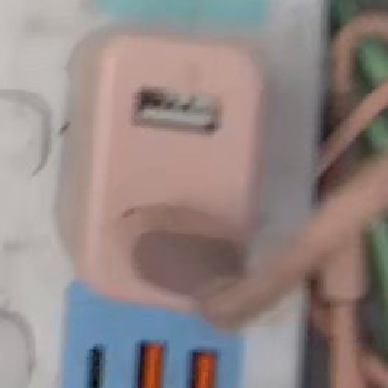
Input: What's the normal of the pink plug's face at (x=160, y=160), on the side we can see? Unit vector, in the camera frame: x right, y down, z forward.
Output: (0.24, 0.13, -0.96)
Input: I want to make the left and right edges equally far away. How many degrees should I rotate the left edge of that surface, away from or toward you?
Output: turn it 12° away from me
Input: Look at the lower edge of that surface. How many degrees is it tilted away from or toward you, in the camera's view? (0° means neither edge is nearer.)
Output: 6° away from me
